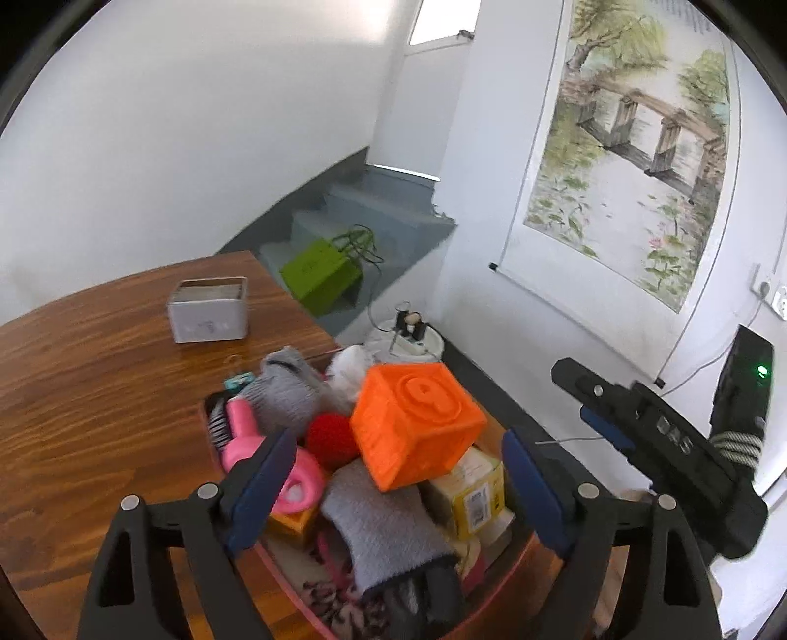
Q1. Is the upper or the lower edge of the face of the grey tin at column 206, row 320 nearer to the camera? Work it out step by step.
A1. Normal (right, down, forward): [0.35, 0.49, -0.80]
Result: The upper edge.

